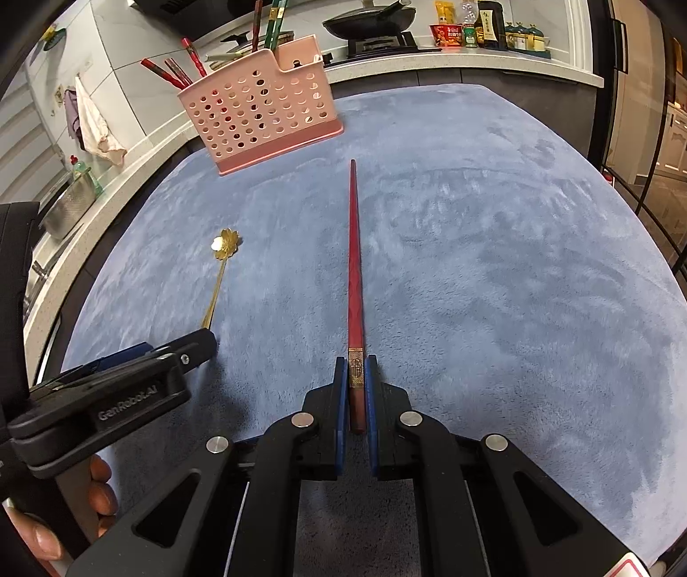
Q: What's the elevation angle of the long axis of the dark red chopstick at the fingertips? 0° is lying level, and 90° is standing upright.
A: 2 deg.
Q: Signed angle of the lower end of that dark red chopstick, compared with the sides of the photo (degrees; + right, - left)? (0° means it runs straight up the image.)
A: 1
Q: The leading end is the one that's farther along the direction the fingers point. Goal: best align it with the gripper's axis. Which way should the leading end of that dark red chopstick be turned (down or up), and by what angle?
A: Turn it down by 38 deg.
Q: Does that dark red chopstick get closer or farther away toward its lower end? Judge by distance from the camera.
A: Closer.
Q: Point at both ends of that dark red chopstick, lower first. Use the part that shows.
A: (357, 433) and (352, 159)
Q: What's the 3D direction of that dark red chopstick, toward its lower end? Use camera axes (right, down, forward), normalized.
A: [-0.01, 0.78, -0.63]
